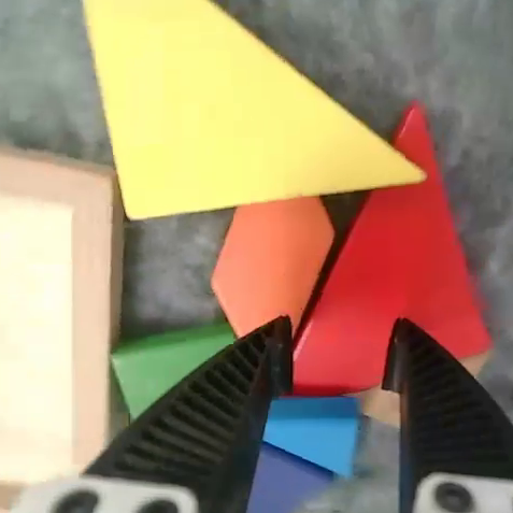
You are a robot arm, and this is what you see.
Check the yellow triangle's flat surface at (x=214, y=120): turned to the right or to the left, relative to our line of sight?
to the left
